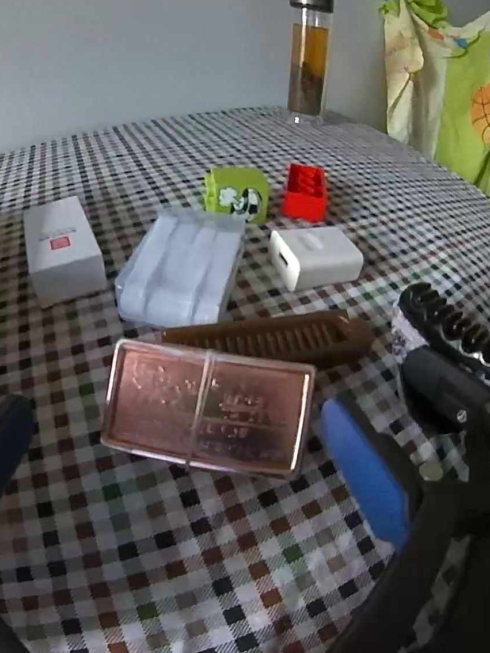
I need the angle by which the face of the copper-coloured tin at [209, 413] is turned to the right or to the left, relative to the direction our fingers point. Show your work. Normal (right, down, forward): [0.02, -0.17, -0.98]
Fingers: [-0.19, -0.34, 0.92]
Result: 12 deg left
